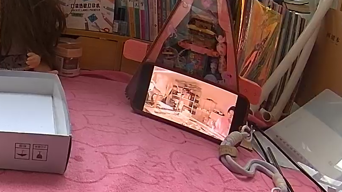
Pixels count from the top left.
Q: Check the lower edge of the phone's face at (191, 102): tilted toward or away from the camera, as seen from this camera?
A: toward
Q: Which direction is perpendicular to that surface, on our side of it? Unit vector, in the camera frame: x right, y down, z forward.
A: [-0.01, -0.24, -0.97]
